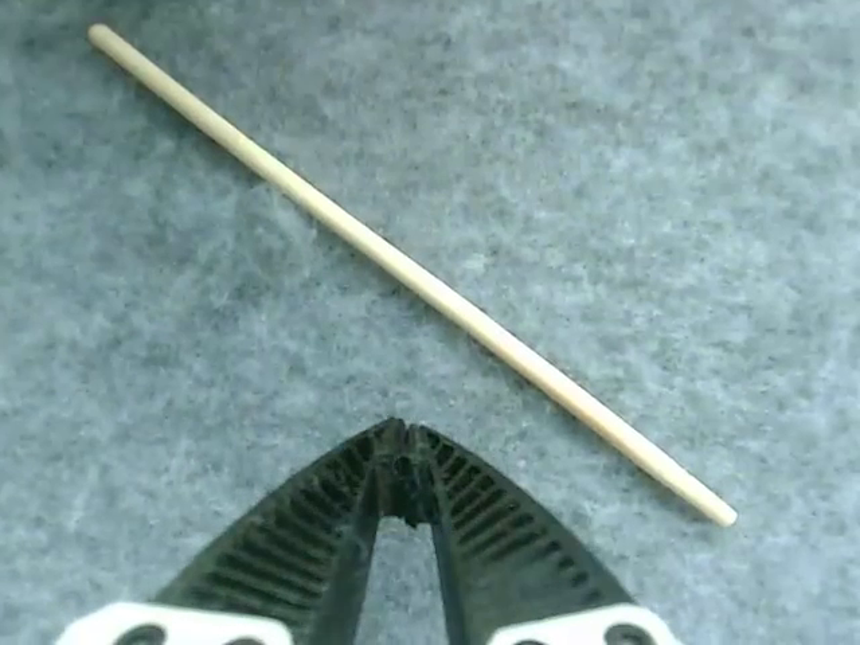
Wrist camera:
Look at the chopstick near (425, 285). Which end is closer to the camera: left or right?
right
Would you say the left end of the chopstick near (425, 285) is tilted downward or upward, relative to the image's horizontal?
up
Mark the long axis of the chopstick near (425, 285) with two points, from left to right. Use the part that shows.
(88, 29) and (735, 521)
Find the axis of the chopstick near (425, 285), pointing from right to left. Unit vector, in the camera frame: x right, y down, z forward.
[-0.78, -0.60, 0.15]
